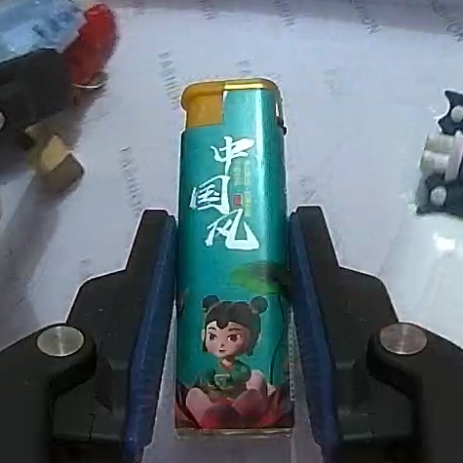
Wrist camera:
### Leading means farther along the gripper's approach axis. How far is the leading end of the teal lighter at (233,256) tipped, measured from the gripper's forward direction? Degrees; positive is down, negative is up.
-43

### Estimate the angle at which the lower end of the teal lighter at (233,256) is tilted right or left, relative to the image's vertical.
2 deg left

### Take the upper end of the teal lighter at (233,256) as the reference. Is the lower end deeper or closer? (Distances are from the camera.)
closer

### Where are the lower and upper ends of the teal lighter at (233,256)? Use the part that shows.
(227,432) and (238,79)

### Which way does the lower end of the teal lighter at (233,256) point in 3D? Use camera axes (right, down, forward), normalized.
[-0.03, 0.96, -0.29]

